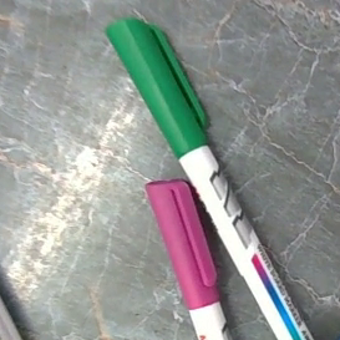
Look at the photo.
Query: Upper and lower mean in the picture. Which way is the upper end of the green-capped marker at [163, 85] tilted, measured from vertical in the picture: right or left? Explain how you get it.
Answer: Ends: upper [125, 15]; lower [198, 148]
Result: Left.
